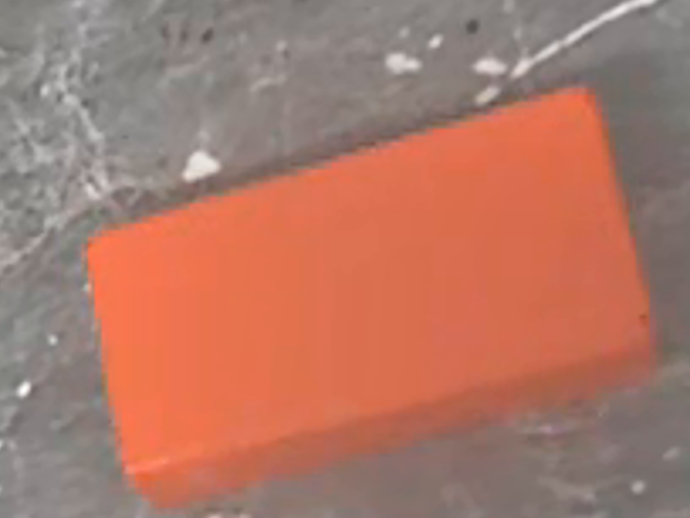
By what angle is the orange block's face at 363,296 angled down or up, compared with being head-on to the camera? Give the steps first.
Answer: Normal (right, down, forward): (-0.14, -0.30, -0.94)
Result: 17 degrees up
